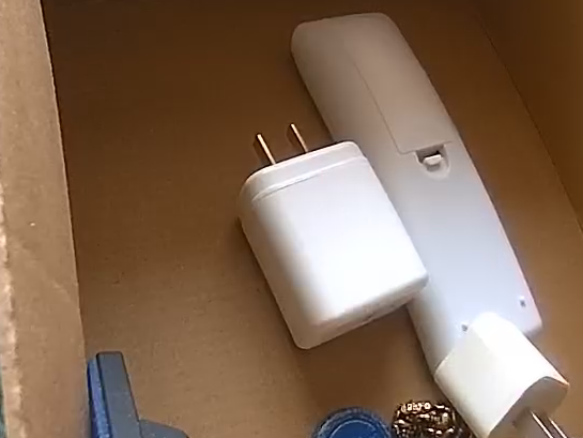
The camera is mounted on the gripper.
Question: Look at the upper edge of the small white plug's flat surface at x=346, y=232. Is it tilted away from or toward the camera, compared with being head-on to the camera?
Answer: Away from the camera

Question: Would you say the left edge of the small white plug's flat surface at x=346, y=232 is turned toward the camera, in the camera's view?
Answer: Yes

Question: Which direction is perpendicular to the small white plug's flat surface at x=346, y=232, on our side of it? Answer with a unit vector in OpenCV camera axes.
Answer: [0.29, -0.42, -0.86]

